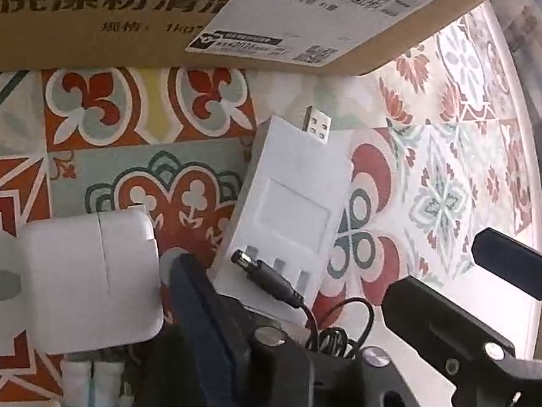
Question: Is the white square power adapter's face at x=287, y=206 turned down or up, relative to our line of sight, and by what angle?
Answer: 5° up

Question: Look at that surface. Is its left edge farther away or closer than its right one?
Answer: Closer

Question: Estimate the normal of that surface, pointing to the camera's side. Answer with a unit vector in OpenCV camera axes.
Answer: (0.53, -0.09, -0.84)

